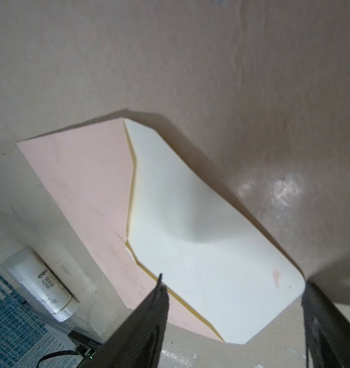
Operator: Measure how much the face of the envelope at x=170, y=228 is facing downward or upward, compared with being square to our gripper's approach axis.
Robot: 5° downward
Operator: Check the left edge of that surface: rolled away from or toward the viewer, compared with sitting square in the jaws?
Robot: away from the viewer
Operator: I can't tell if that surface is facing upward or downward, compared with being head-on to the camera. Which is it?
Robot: downward
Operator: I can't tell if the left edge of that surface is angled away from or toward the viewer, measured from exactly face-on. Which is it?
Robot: away from the viewer
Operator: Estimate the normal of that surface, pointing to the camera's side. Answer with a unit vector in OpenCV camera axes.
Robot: (-0.58, 0.50, -0.64)
